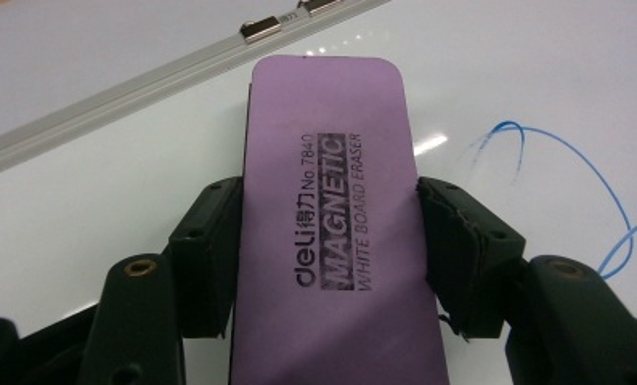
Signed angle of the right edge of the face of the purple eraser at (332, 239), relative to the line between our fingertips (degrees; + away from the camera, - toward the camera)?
2
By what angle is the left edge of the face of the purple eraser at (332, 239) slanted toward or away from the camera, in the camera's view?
Toward by 8 degrees.
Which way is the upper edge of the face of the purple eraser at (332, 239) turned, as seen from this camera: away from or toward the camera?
Away.
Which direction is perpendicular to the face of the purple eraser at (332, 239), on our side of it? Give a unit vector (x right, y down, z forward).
[0.10, -0.38, -0.92]
